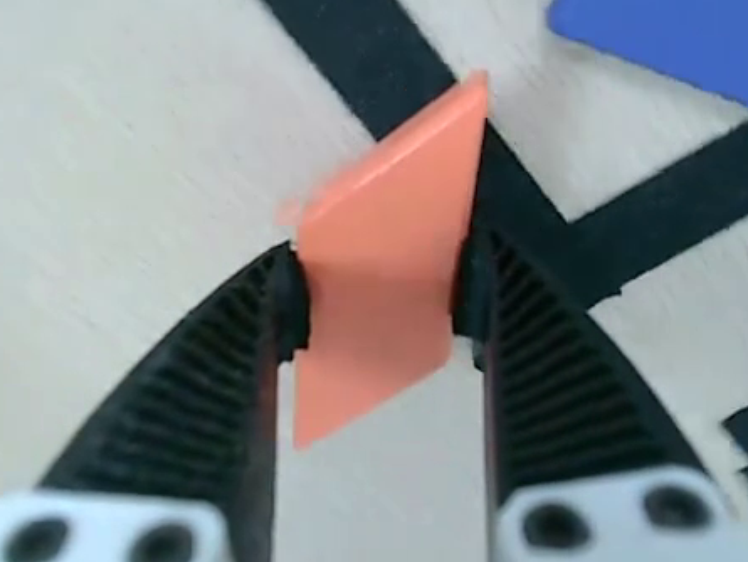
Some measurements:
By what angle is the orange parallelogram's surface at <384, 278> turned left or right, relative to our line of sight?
4° right
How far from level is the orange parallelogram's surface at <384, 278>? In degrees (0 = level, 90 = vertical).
7°
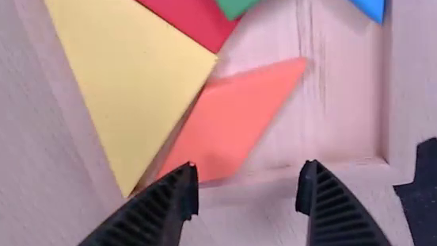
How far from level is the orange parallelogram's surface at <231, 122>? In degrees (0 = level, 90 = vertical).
2°
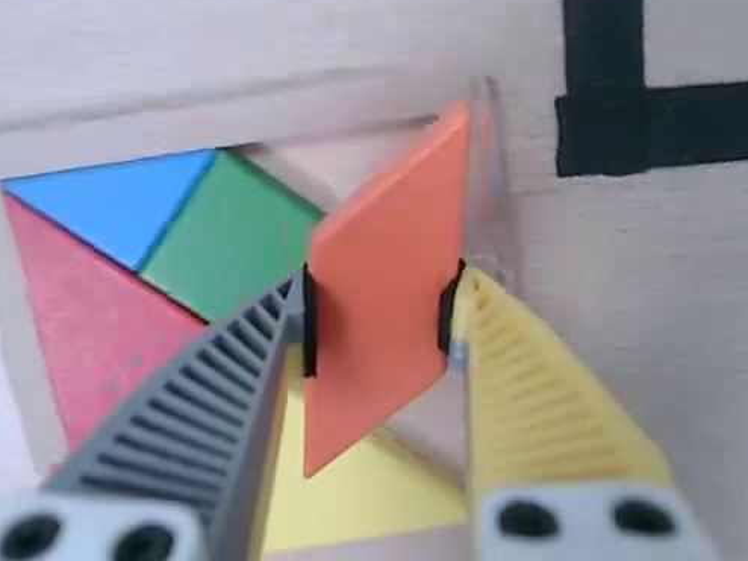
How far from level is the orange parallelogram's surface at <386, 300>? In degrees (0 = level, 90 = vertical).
10°
